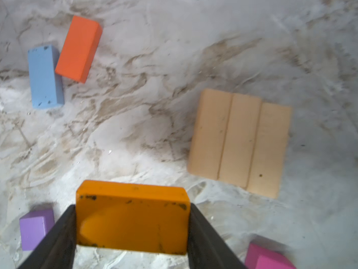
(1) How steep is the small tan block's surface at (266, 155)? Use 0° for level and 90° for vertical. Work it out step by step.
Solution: Normal (right, down, forward): x=0.13, y=0.04, z=-0.99
Up: x=0.14, y=0.04, z=-0.99
Result: 0°
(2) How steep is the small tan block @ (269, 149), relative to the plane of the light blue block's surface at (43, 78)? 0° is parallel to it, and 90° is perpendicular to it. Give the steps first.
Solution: Ends: upper (275, 103); lower (262, 196)
Axis, lower to upper (right, down, forward): x=0.18, y=-0.98, z=-0.01
Other normal: x=0.13, y=0.04, z=-0.99
Result: 0°
